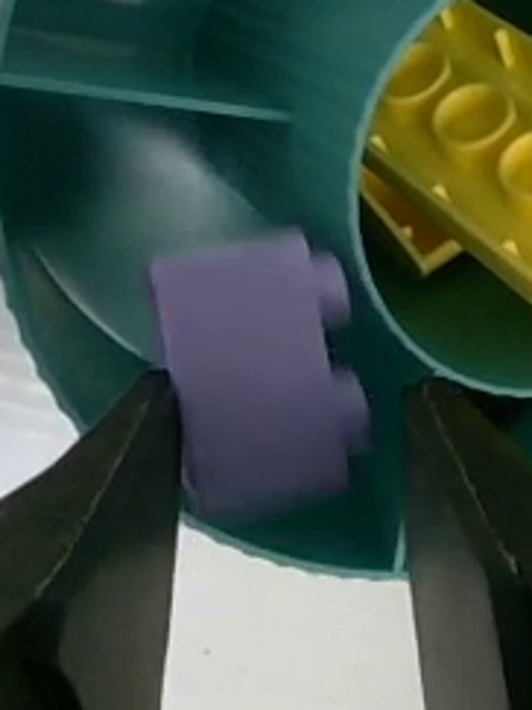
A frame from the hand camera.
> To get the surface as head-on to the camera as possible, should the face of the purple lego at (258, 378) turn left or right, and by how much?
turn it left by 6°
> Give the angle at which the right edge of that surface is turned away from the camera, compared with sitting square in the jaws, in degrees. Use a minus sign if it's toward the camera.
8
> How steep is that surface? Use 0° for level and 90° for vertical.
15°
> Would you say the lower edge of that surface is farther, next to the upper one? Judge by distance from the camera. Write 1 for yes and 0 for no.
1
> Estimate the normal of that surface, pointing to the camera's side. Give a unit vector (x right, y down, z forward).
(0.10, 0.17, -0.98)
